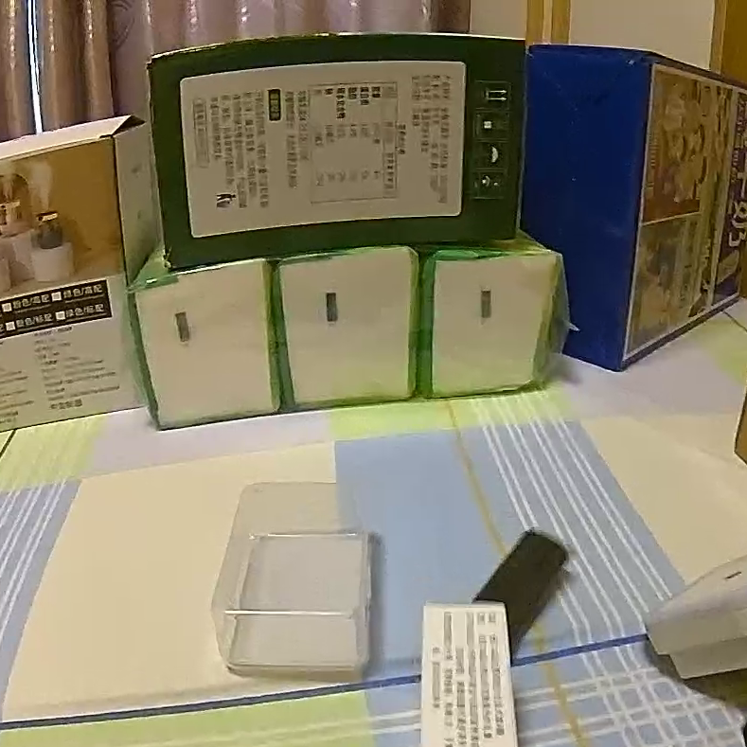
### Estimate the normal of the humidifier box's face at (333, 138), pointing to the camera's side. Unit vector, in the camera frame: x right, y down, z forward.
[0.15, 0.39, -0.91]

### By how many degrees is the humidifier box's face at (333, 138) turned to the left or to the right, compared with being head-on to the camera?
5° to the right.

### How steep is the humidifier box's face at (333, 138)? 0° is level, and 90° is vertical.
89°.

